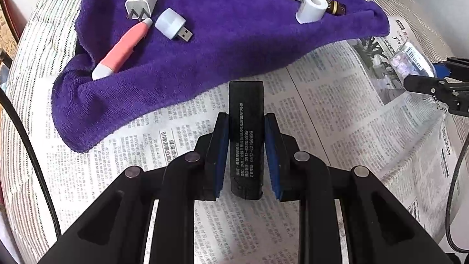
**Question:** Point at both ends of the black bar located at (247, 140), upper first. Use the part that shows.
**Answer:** (248, 80) and (245, 200)

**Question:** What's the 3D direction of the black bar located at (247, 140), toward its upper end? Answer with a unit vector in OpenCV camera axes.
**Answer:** x=0.03, y=-0.99, z=-0.11

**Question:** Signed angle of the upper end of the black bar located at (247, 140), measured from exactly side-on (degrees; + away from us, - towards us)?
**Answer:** -10

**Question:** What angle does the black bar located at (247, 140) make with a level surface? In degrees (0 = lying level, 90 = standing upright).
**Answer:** 19°

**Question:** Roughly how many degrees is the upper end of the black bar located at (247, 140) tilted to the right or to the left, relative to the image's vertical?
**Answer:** 2° right

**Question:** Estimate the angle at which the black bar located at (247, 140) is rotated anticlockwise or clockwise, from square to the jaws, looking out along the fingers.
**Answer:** 1° clockwise

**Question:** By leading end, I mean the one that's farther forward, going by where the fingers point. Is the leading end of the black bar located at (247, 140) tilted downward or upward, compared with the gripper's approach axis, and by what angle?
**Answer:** 63° up

